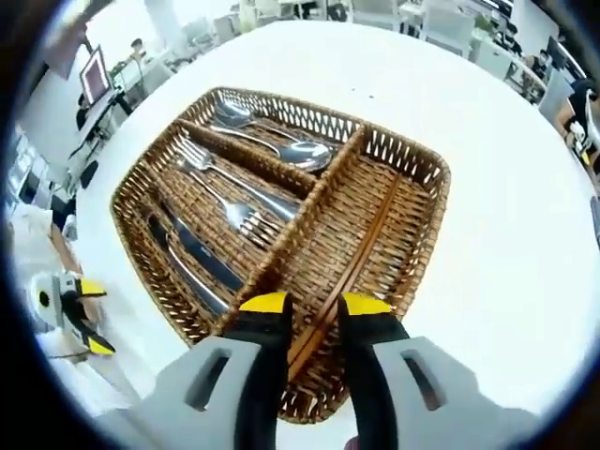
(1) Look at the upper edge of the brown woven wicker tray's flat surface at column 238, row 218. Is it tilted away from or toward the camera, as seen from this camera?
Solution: Away
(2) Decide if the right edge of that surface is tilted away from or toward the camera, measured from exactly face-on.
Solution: Toward
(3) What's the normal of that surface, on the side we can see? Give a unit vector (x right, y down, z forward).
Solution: [-0.13, -0.36, -0.92]
